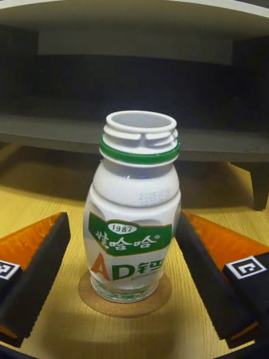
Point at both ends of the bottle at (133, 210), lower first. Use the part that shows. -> (121, 305) and (141, 111)
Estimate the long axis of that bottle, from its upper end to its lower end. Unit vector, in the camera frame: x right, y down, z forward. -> x=-0.07, y=0.91, z=0.41
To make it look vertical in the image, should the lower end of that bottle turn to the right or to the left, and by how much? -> Turn it 6° right
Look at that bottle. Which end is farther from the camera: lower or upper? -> Lower
